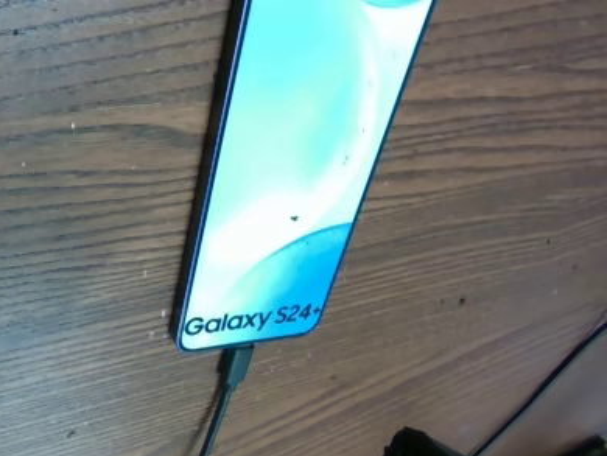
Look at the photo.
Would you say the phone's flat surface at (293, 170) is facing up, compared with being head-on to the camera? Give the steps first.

Normal (right, down, forward): (0.60, 0.42, -0.69)
Result: no

